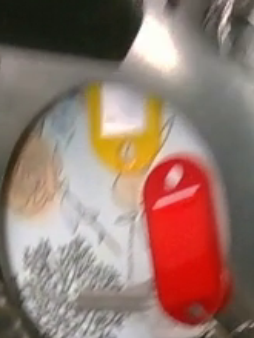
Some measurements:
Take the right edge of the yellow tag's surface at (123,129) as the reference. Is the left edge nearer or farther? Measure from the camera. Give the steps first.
Normal (right, down, forward): [-0.53, -0.09, -0.84]
Result: Farther.

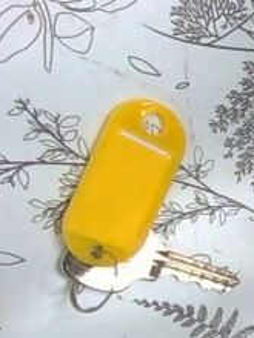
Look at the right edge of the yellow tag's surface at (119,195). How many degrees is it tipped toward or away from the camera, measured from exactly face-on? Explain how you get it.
Normal (right, down, forward): [0.30, 0.05, -0.95]
Result: Away from the camera by 17°.

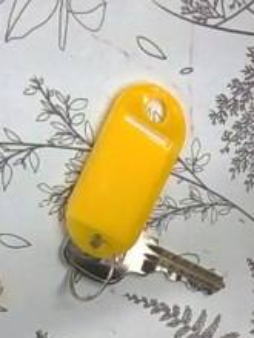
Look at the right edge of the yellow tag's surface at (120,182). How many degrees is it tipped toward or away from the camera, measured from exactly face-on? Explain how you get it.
Normal (right, down, forward): [0.34, 0.03, -0.94]
Result: Away from the camera by 19°.

